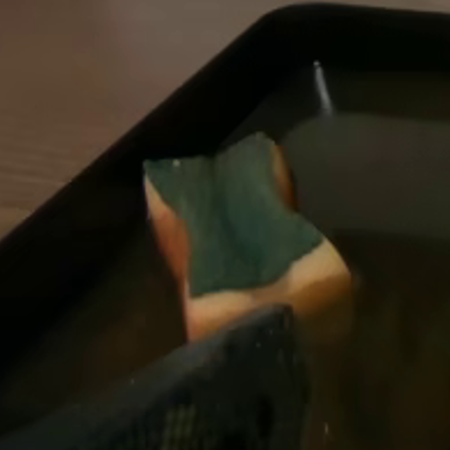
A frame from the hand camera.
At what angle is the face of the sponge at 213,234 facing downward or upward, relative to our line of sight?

39 degrees up

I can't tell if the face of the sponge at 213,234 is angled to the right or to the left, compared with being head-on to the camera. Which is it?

left

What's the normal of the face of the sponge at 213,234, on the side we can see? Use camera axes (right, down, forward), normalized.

x=-0.27, y=-0.61, z=-0.74

